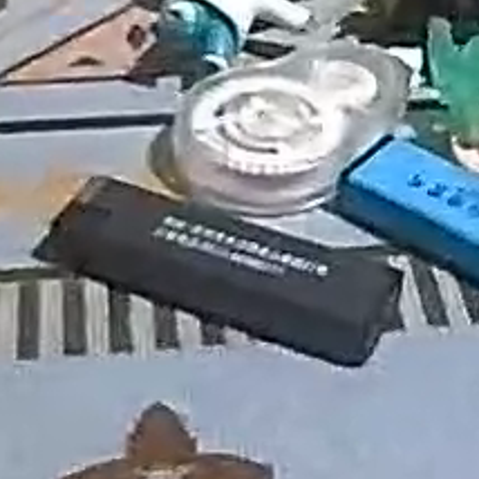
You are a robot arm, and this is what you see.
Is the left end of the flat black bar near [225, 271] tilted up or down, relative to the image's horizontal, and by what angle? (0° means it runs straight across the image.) Up by 19 deg
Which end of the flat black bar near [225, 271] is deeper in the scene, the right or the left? The left end
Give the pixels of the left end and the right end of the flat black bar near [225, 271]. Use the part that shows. [50, 211] and [400, 329]
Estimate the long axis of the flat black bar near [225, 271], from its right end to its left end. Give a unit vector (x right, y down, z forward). (-0.91, -0.30, 0.29)
